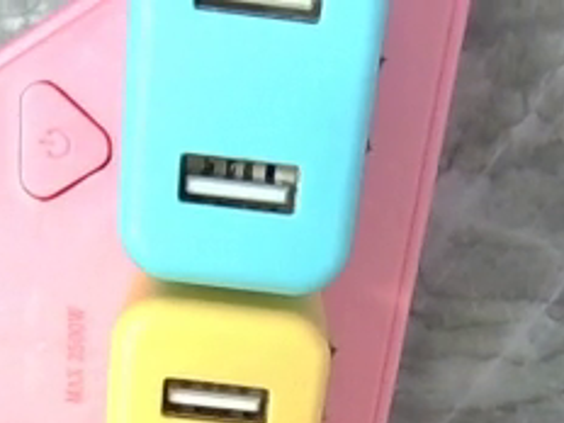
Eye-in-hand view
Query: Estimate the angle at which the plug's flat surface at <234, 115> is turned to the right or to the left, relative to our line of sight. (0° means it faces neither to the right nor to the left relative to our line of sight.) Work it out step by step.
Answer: Normal (right, down, forward): x=0.00, y=0.16, z=-0.99
Result: Left by 2 degrees
